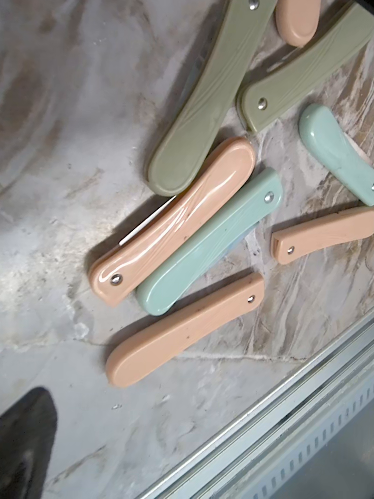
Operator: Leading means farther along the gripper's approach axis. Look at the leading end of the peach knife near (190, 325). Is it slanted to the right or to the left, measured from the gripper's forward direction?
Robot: To the right.
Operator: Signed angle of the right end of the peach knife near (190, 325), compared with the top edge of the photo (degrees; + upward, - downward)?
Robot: 31
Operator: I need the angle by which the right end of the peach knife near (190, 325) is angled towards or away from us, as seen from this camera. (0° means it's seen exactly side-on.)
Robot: Away from us by 14 deg.
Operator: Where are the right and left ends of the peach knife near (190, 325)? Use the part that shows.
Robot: (264, 280) and (106, 376)
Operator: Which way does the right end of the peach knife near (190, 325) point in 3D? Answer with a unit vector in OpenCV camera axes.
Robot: (0.87, -0.40, 0.31)
